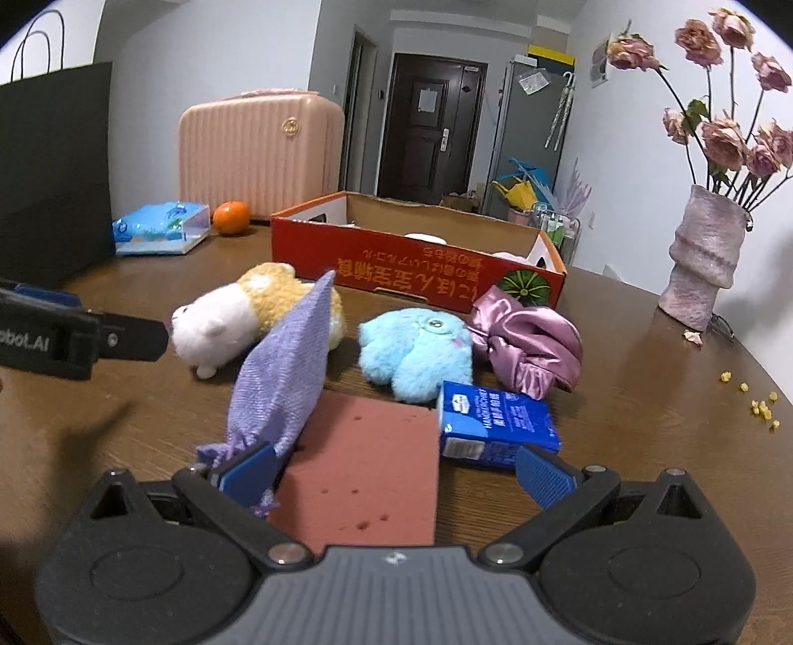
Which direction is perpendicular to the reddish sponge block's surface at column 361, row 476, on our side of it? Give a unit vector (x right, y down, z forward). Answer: x=0.13, y=-0.87, z=-0.48
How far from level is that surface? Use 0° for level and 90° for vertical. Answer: 1°
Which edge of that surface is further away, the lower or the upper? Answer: upper
